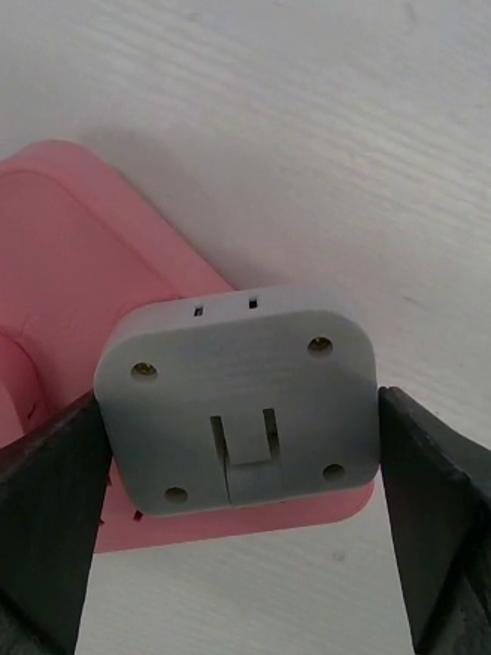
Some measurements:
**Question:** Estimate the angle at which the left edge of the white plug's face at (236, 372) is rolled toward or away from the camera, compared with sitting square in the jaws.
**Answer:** 1° toward the camera

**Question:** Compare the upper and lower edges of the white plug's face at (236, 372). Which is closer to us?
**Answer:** The upper edge

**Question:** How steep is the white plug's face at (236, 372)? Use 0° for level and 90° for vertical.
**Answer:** 9°

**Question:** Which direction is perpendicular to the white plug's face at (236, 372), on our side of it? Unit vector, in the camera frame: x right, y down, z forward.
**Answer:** (-0.03, 0.39, -0.92)

